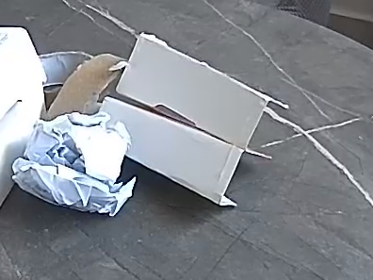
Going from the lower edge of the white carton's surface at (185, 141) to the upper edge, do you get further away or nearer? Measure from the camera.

further away

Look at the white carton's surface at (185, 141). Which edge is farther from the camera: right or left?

left

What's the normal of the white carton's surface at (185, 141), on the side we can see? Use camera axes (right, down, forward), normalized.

x=-0.32, y=-0.25, z=-0.91

